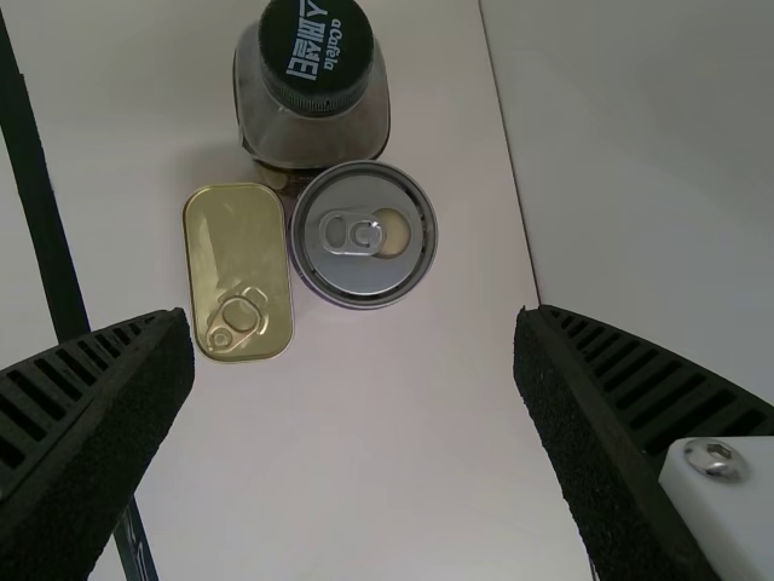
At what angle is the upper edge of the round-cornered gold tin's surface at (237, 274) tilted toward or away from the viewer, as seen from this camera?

2 degrees toward

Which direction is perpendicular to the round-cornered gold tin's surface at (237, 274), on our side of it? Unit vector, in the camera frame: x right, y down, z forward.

[0.15, 0.07, -0.99]

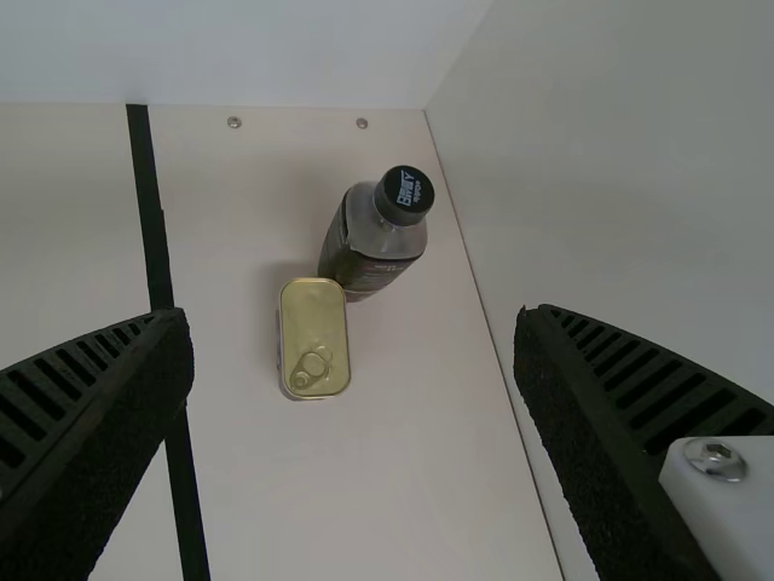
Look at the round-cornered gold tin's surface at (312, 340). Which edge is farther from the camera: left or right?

right

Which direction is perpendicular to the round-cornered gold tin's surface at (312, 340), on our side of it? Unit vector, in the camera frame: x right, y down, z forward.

[0.31, -0.29, -0.91]

